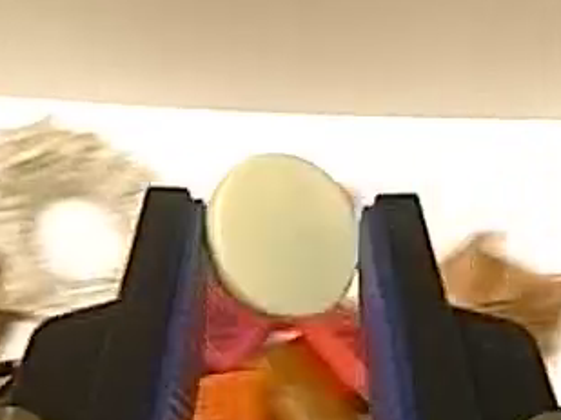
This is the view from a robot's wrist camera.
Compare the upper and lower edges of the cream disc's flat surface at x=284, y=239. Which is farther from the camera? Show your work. Normal (right, down, forward): [0.23, -0.22, -0.95]
Result: Upper
